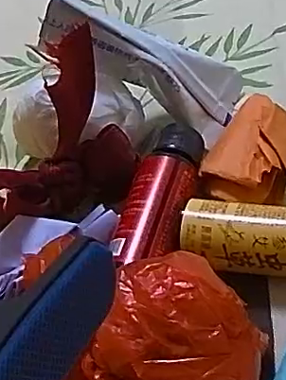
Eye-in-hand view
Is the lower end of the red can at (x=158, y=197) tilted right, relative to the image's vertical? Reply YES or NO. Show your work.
Ends: lower (x=130, y=268); upper (x=189, y=127)
Result: NO
